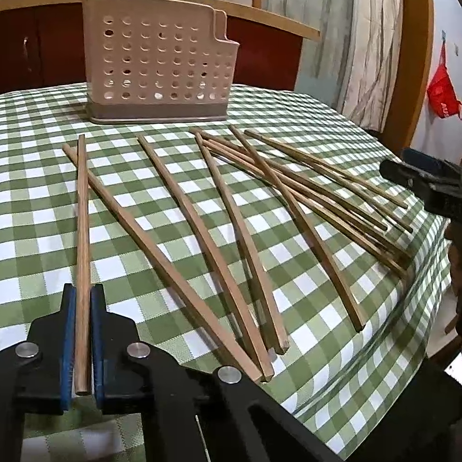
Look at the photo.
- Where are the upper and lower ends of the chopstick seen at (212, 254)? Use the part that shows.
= (140, 135) and (270, 379)
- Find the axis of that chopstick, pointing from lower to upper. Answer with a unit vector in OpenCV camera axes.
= (-0.46, -0.66, 0.60)
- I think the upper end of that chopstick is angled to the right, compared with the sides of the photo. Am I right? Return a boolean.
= false
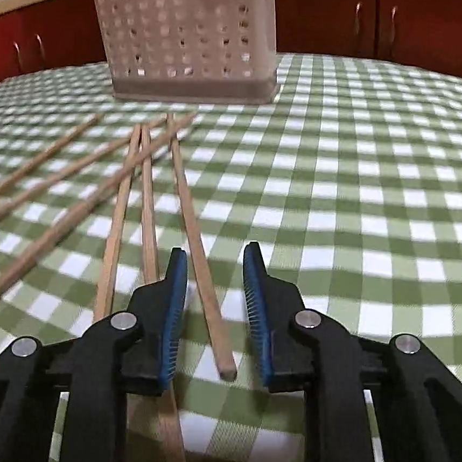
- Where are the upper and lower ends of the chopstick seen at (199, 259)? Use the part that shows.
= (171, 136) and (230, 381)
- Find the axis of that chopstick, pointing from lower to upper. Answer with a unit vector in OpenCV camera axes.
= (-0.24, -0.65, 0.72)
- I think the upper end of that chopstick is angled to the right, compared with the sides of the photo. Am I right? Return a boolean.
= false
